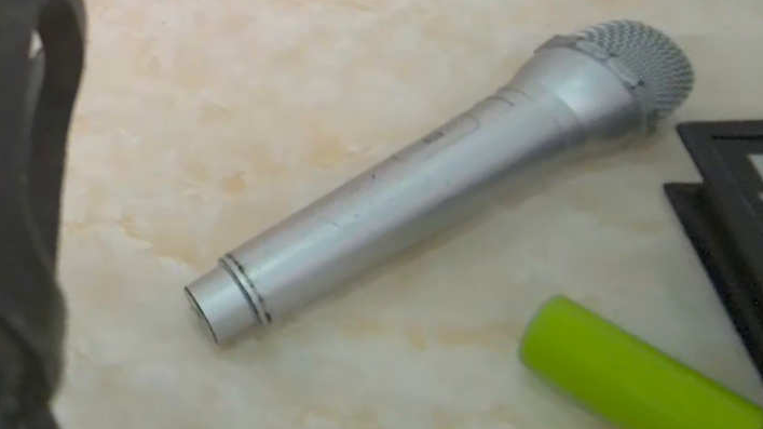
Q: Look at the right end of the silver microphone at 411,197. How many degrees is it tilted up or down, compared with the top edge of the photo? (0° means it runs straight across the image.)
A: 31° up
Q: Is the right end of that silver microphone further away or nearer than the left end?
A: further away
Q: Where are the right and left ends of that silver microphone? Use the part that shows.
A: 671,40 and 203,323
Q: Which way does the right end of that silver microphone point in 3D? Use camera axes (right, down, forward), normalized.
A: (0.78, -0.54, 0.32)
